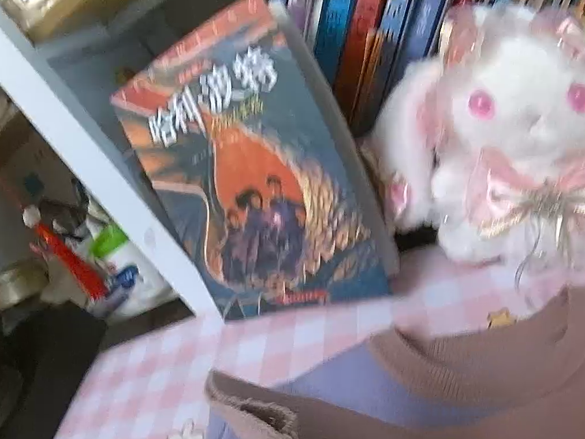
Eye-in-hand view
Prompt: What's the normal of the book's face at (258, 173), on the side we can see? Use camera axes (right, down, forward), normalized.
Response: [-0.45, 0.34, -0.83]

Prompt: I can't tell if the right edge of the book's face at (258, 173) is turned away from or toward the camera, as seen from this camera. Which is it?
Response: Toward.

